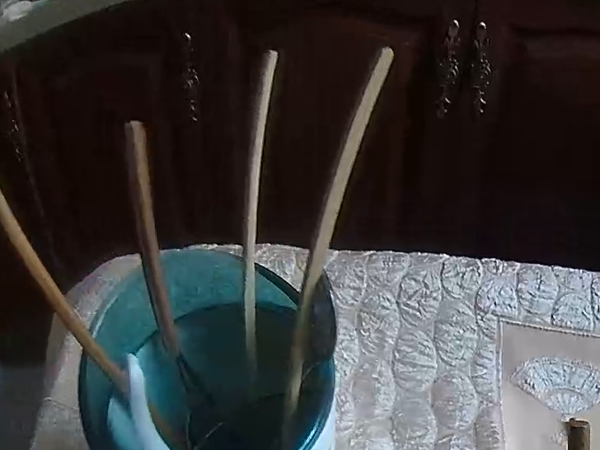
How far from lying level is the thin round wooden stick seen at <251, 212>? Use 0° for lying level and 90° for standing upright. 66°
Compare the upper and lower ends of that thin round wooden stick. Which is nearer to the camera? upper
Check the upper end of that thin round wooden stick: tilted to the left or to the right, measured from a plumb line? right
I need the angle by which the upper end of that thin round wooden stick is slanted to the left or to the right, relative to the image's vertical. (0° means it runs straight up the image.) right by 3°
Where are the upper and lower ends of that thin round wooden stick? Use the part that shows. <272, 49> and <252, 377>
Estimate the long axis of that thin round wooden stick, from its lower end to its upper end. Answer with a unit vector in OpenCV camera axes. (0.03, -0.99, -0.15)
